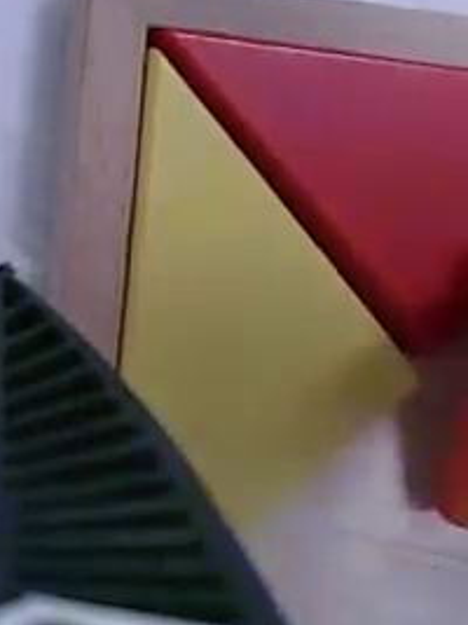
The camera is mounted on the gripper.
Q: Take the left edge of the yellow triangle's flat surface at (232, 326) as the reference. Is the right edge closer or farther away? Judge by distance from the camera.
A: farther away
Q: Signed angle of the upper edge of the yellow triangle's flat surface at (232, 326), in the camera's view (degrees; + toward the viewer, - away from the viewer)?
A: 5
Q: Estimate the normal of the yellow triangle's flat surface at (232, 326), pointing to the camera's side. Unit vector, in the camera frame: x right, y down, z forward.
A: [0.47, 0.07, -0.88]
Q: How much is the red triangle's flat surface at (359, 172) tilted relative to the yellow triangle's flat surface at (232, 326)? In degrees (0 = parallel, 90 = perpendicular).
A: 2 degrees
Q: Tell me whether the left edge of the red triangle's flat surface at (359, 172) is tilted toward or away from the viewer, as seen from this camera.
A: toward
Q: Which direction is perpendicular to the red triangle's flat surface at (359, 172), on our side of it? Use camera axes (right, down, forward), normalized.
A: [0.50, 0.04, -0.86]
